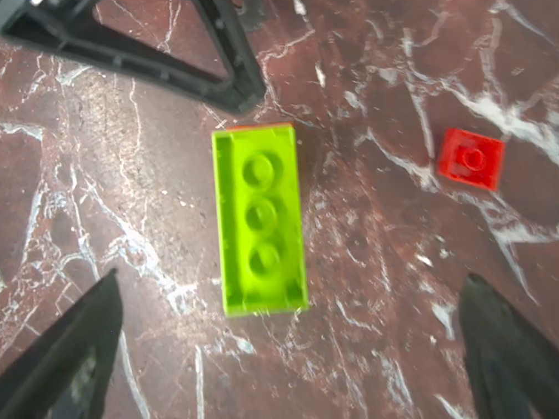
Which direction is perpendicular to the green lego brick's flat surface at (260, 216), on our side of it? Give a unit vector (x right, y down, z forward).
x=0.00, y=0.24, z=-0.97

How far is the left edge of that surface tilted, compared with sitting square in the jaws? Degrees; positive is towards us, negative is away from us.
2

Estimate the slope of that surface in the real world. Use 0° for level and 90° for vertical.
1°

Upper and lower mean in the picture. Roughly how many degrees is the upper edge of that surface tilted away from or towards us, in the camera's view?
Towards us by 15°

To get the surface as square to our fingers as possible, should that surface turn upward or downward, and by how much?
Turn it downward by 31°

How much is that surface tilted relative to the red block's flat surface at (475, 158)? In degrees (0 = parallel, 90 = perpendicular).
11°

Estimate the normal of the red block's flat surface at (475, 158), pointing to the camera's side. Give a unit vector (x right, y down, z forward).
x=-0.19, y=0.20, z=-0.96

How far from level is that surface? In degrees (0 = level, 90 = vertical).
10°

